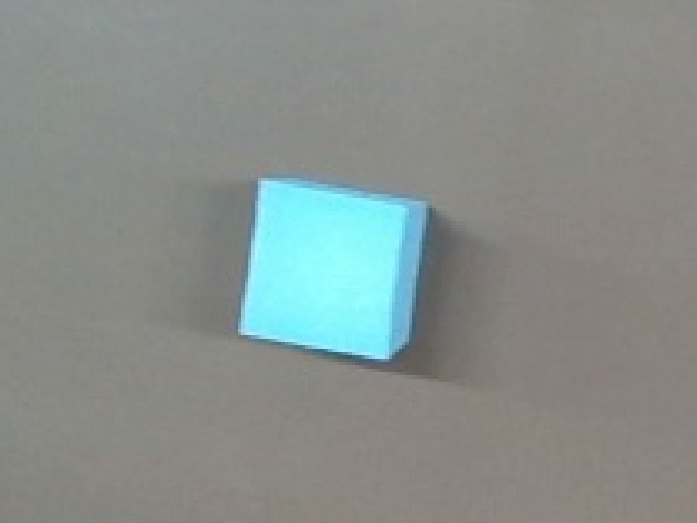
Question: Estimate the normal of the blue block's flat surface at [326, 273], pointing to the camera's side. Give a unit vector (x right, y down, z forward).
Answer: (-0.15, 0.06, -0.99)

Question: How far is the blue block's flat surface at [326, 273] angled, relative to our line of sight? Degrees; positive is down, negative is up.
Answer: 4

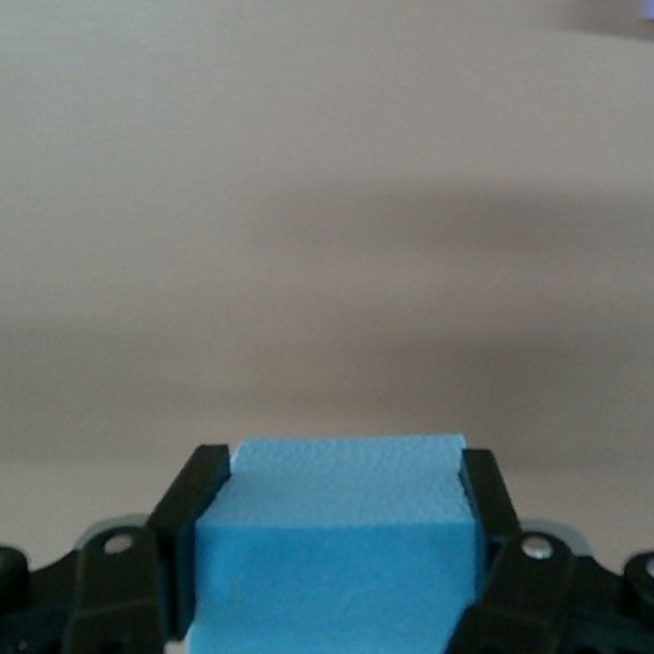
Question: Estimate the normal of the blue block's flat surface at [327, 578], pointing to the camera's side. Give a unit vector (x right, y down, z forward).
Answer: (-0.05, 0.12, -0.99)

